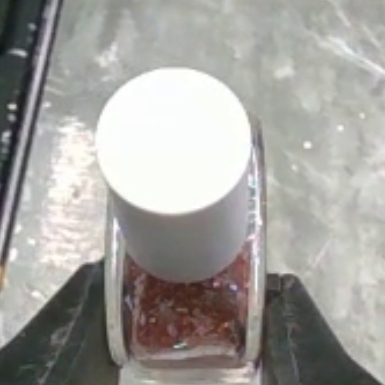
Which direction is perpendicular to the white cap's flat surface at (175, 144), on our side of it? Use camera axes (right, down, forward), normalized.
x=-0.05, y=-0.25, z=-0.97
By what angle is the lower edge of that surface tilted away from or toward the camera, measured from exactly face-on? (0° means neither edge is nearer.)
toward by 17 deg
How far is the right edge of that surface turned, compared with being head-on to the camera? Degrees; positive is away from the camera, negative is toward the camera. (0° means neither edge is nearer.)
-4
